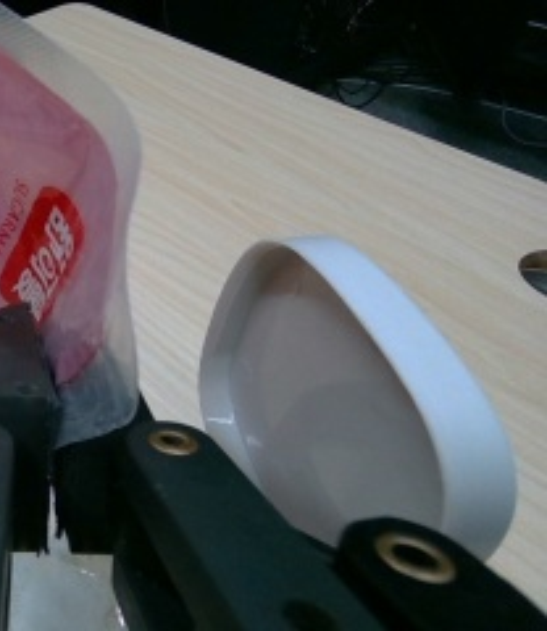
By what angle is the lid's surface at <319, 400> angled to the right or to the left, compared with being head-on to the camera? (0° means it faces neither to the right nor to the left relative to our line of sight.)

56 degrees to the left

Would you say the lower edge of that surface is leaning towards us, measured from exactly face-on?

No

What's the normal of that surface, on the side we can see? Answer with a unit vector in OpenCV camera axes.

x=-0.85, y=0.13, z=-0.52

